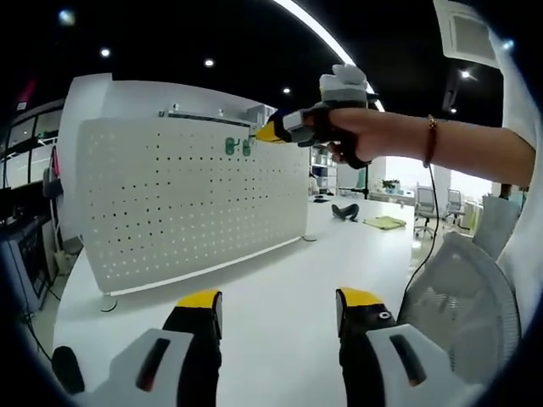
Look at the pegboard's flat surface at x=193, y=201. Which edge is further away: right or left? Right
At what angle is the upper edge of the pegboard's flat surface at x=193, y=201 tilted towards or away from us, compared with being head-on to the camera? Towards by 7°
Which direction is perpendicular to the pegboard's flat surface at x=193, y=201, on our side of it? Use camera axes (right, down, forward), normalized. (0.69, 0.13, -0.71)
